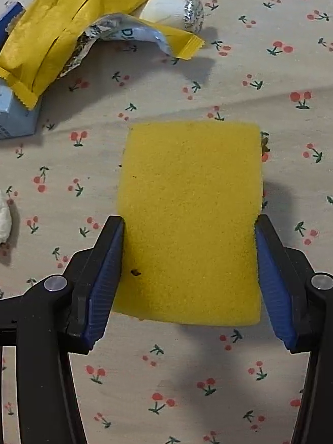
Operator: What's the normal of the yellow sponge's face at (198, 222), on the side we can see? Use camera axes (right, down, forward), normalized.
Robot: [-0.18, -0.21, -0.96]
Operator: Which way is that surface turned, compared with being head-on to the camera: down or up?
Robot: up
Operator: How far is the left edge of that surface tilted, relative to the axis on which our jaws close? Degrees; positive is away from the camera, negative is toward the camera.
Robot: 7
